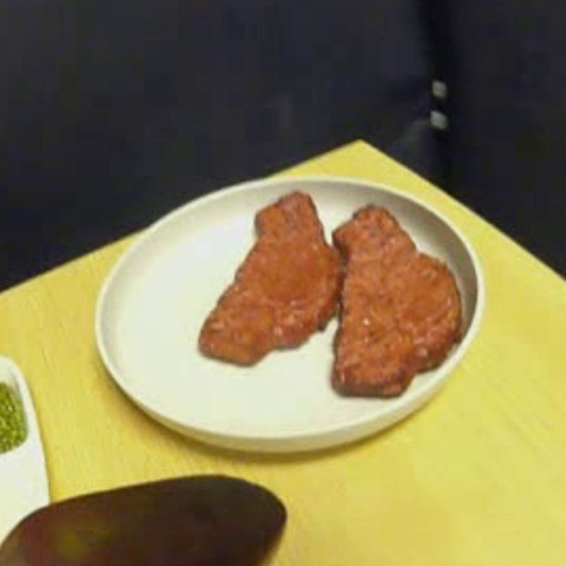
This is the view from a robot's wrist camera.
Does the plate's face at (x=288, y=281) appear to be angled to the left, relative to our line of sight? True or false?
True.
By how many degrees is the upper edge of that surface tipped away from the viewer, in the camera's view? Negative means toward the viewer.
46
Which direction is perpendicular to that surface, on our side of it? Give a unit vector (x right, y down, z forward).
x=-0.23, y=-0.71, z=-0.67
